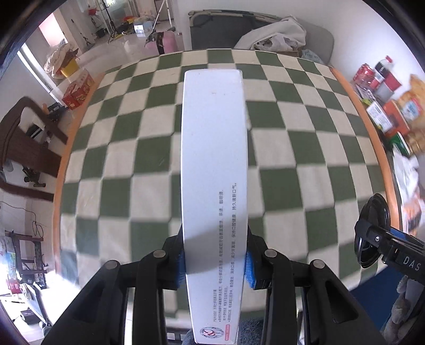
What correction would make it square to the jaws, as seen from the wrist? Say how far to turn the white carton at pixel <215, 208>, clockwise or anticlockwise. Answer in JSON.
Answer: {"turn": "none", "degrees": 0}
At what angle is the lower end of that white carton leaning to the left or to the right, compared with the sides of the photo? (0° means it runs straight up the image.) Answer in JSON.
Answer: {"direction": "none", "degrees": 0}
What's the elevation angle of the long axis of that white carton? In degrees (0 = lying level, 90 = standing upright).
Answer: 18 deg.
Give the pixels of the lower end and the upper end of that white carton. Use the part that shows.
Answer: <213, 344> and <215, 69>
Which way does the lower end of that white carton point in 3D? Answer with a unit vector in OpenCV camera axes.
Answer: (0.00, 1.00, -0.03)
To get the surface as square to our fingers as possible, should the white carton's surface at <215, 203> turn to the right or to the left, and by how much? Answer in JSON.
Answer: {"turn": "right", "degrees": 2}
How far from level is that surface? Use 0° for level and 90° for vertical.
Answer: 18 deg.
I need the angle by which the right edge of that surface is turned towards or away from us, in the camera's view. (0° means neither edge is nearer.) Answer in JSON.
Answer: {"direction": "none", "degrees": 0}
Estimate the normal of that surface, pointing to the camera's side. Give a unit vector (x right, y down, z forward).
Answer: (-0.03, -0.02, -1.00)
